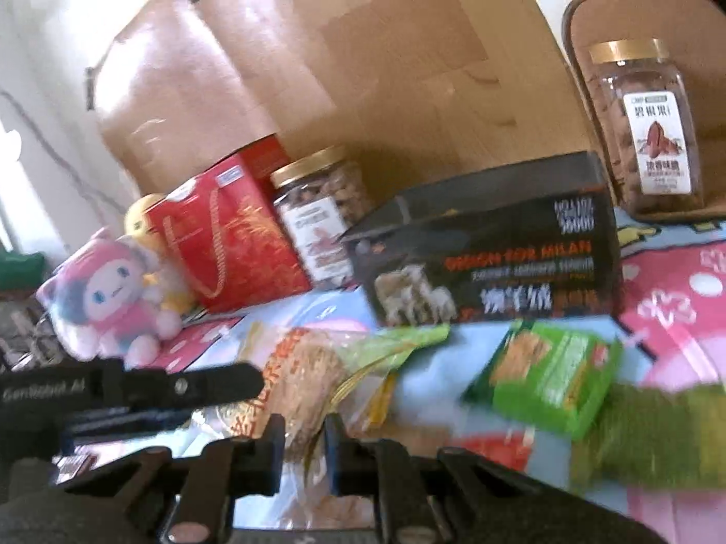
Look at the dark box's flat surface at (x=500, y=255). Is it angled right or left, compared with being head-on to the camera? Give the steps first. Normal (right, down, forward): x=-0.47, y=0.45, z=-0.76
Result: left
